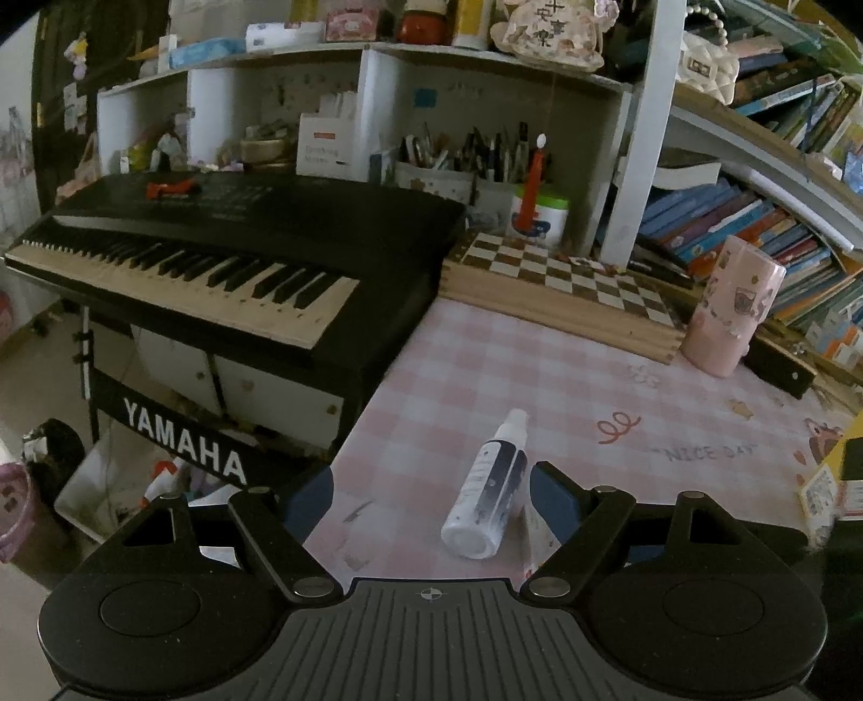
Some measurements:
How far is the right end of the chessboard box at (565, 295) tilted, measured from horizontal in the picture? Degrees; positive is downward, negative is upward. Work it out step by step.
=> Ends: right (682, 339); left (445, 258)
Result: 19
